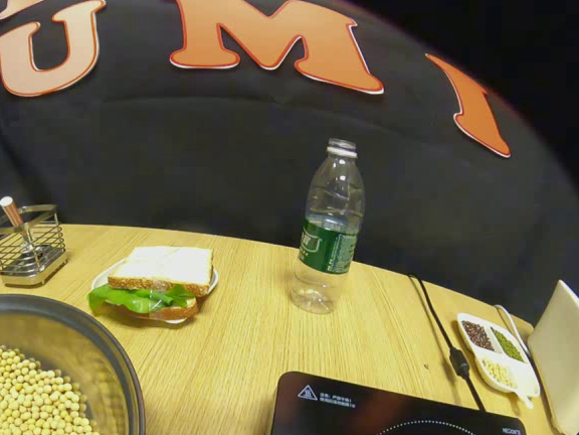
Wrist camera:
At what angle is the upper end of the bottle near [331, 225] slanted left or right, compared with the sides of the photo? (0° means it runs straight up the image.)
11 deg right
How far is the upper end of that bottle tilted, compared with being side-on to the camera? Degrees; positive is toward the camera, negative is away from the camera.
10
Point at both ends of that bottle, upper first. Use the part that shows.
[342, 140] and [308, 311]
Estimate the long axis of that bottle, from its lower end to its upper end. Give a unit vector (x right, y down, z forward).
(0.19, -0.97, -0.17)
